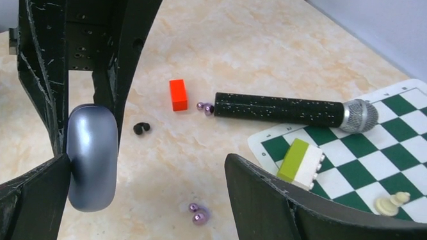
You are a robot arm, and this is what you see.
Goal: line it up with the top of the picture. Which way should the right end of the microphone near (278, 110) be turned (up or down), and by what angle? turn it 6 deg up
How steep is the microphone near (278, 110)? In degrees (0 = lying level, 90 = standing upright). 2 deg
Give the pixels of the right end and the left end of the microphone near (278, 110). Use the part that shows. (377, 120) and (199, 102)
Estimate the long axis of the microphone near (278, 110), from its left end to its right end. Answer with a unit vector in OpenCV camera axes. (0.99, 0.11, -0.01)
